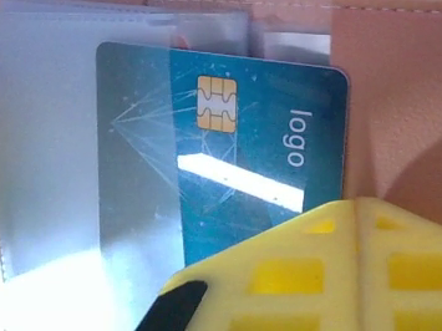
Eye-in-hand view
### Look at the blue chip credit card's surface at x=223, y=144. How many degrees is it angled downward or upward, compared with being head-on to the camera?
down by 21°

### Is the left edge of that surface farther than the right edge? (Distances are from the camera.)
yes

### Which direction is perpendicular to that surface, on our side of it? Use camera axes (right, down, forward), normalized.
[-0.48, 0.35, -0.80]

